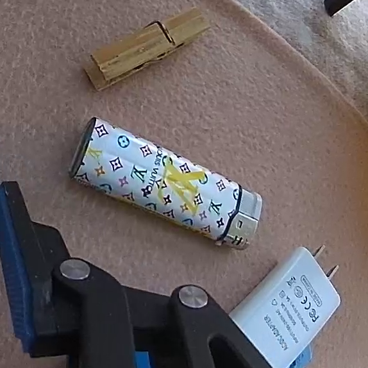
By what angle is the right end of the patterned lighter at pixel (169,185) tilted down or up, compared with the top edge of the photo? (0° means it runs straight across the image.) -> 25° down
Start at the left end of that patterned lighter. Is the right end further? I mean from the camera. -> yep
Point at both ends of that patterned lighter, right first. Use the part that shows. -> (258,226) and (78,144)
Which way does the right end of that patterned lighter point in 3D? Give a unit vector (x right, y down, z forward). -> x=0.80, y=0.37, z=0.48
